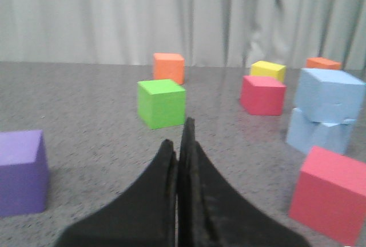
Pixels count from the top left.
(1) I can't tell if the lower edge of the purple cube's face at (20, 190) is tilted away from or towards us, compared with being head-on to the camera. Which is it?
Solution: away
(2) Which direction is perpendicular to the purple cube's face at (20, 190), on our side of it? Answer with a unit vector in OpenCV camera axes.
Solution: [0.33, 0.46, -0.82]
